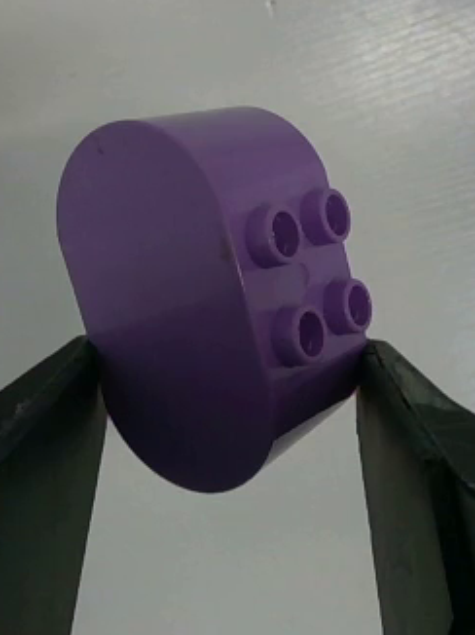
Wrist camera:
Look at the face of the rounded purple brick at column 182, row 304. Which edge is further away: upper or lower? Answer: The lower edge
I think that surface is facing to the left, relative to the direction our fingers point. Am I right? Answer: Yes
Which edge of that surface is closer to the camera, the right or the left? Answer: The right edge
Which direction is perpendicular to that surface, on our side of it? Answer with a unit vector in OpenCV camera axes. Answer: (-0.56, 0.32, -0.76)
